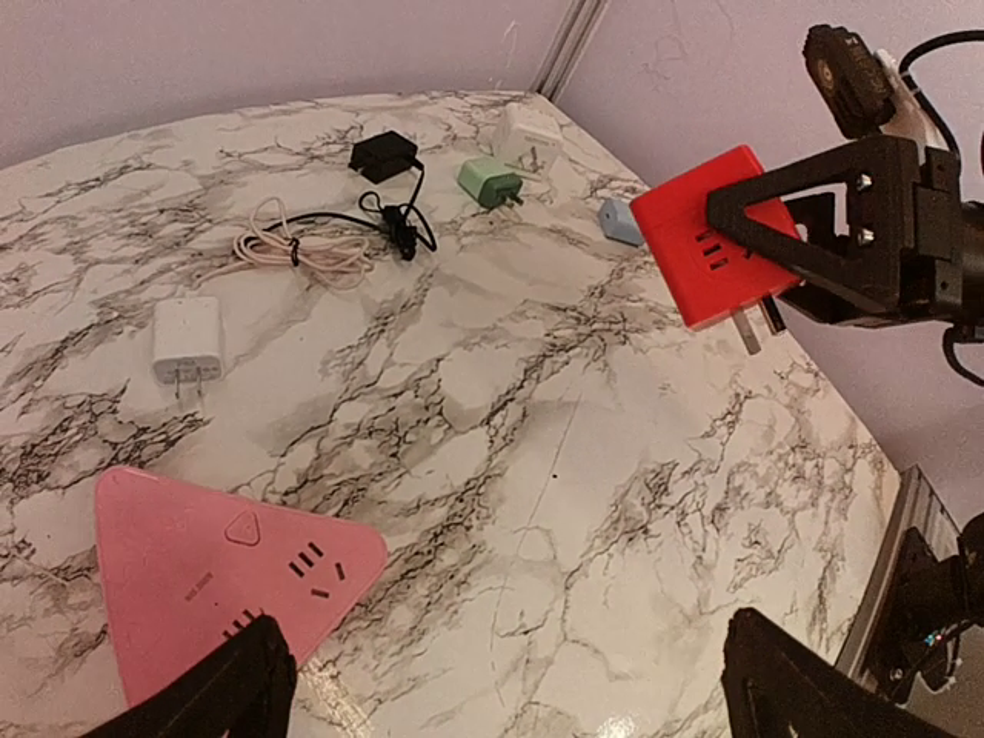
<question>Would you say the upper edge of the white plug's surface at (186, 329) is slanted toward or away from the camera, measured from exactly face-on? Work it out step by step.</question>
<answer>Normal (right, down, forward): (0.35, -0.56, -0.75)
Result: away</answer>
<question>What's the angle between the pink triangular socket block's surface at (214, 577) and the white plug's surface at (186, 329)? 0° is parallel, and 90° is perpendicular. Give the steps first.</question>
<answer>Normal (right, down, forward): (0.48, -0.44, -0.76)
Other normal: (0.35, -0.56, -0.75)
Result: 10 deg</answer>
